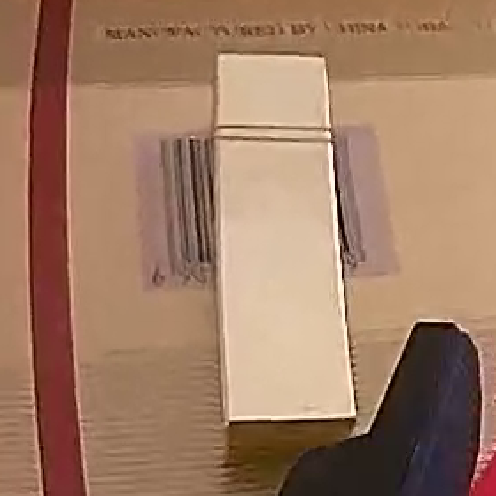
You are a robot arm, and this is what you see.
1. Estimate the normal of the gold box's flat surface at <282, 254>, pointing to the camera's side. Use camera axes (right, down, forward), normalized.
[0.01, -0.46, -0.89]
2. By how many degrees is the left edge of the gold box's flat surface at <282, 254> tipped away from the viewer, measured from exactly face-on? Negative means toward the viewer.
-3
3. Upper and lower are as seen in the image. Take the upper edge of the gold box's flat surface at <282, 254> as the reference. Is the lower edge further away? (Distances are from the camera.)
nope
